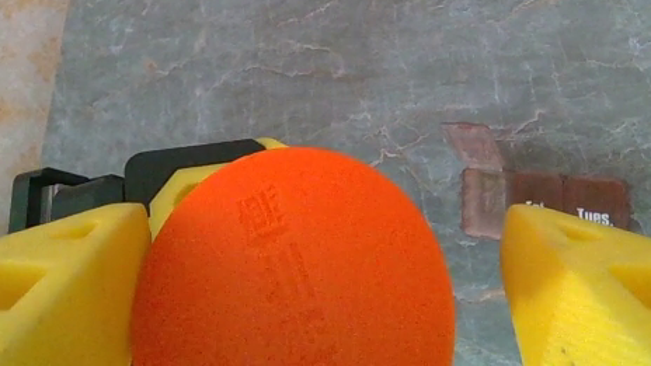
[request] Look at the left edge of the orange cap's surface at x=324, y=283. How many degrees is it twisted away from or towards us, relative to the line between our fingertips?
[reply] 1 degree towards us
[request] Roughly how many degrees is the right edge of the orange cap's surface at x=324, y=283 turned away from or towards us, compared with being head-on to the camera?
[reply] 1 degree away from us
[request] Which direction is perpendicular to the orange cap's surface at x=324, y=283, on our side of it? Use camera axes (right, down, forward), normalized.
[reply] x=0.01, y=-0.11, z=-0.99
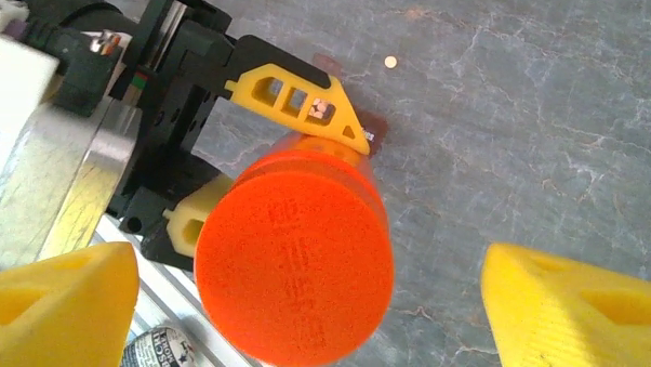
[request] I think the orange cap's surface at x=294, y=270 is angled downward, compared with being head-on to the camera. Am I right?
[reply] yes
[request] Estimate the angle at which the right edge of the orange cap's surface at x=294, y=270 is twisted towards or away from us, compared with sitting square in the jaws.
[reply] 5 degrees towards us
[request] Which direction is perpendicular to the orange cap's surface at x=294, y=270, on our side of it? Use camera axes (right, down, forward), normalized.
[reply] x=-0.05, y=0.21, z=-0.98
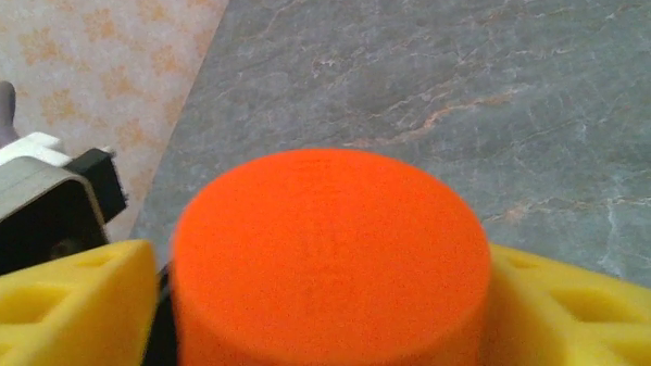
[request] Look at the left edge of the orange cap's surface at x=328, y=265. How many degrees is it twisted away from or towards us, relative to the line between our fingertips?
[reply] 1 degree towards us
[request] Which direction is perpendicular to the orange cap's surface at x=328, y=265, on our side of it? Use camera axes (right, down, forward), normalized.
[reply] x=0.03, y=-0.76, z=-0.65
